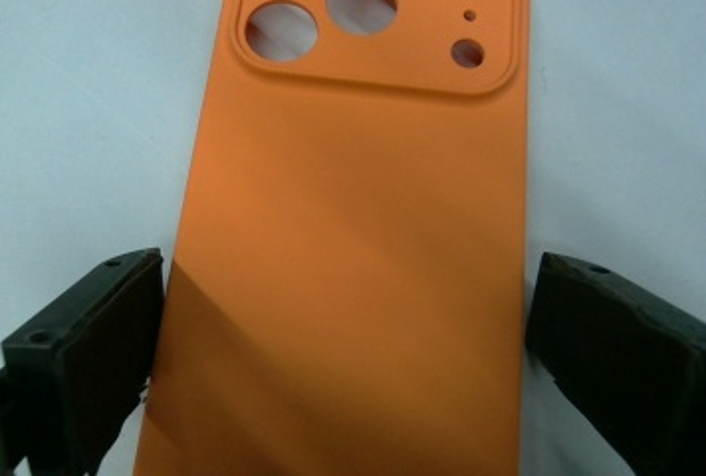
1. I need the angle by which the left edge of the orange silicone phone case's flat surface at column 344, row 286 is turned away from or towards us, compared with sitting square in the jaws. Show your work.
Normal (right, down, forward): (0.09, -0.17, -0.98)
Line between the fingertips: (0.99, 0.01, 0.12)
Result: Away by 1 deg
